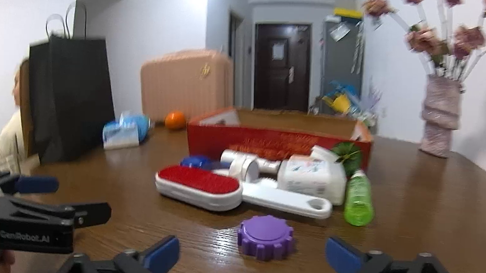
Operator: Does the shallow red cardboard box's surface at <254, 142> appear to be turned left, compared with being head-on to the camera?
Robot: yes
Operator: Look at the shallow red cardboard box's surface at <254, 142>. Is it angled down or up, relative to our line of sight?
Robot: down
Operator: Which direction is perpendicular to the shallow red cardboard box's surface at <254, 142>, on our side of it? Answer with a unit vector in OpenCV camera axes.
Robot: [-0.33, 0.26, -0.91]
